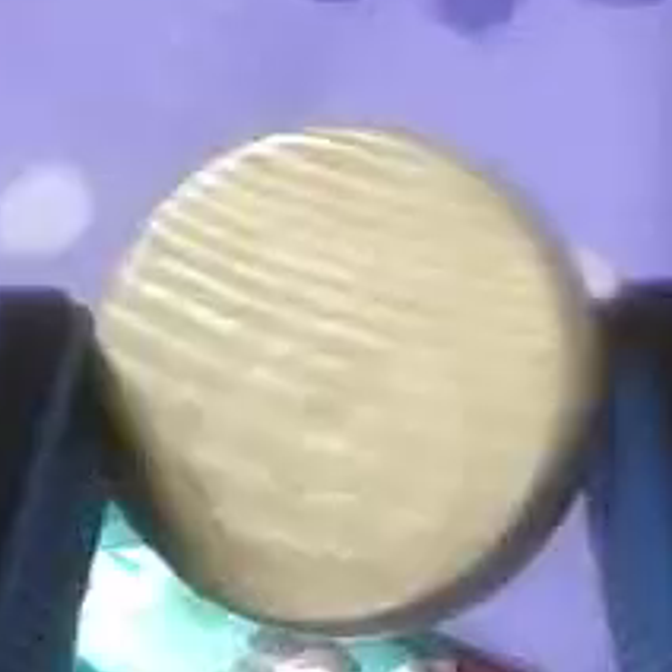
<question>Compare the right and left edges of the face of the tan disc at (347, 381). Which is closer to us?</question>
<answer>The right edge</answer>
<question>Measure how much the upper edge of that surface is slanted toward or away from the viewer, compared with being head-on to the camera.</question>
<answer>Away from the viewer by 17 degrees</answer>
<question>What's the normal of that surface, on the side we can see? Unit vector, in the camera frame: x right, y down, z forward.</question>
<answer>x=-0.23, y=-0.31, z=-0.92</answer>
